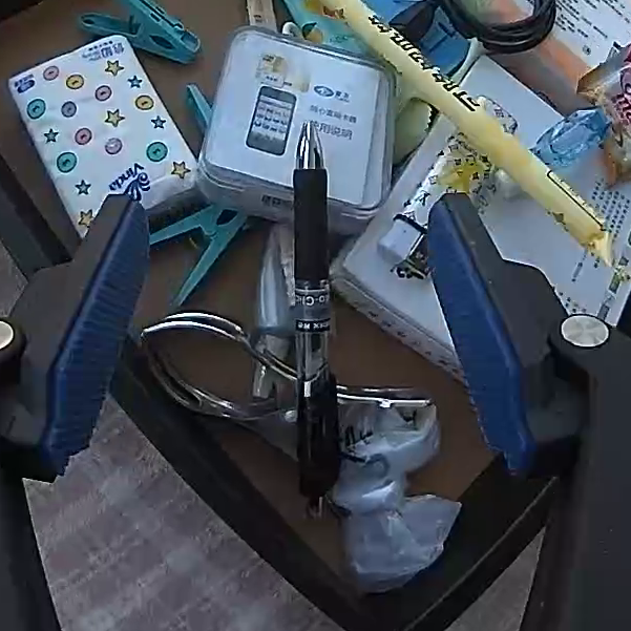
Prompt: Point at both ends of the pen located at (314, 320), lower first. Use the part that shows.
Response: (320, 514) and (306, 122)

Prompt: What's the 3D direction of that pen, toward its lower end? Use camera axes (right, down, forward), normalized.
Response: [0.03, 0.97, 0.24]

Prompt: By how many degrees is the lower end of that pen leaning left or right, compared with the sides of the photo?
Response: right by 2°

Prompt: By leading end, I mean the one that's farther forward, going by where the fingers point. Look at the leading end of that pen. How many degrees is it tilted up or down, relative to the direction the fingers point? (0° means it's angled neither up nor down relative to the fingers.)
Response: up by 64°

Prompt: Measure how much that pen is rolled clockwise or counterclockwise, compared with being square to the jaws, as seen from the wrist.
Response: counterclockwise by 3°

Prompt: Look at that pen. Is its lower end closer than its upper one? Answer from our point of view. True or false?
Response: false

